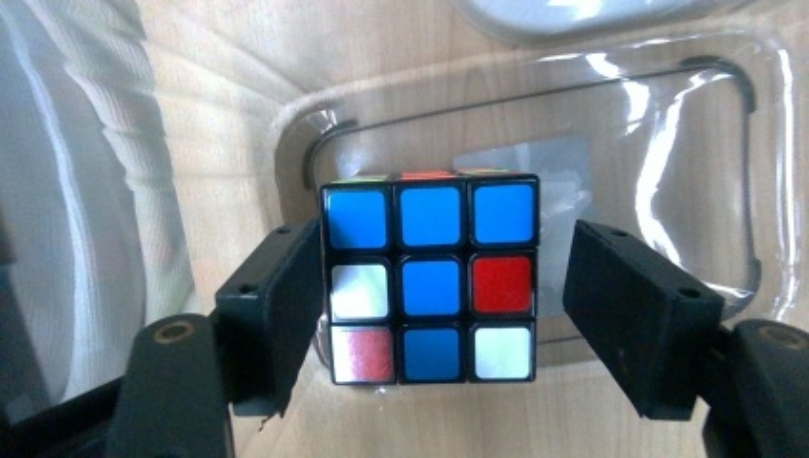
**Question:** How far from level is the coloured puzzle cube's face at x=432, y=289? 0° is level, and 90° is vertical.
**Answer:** 3°

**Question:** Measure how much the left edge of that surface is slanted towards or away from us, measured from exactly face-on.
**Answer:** 0°

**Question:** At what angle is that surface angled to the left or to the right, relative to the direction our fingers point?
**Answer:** to the left by 5°

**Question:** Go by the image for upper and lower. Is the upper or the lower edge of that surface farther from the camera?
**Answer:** the lower edge

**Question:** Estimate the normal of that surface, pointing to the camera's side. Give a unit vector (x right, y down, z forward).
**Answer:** x=-0.07, y=0.14, z=-0.99

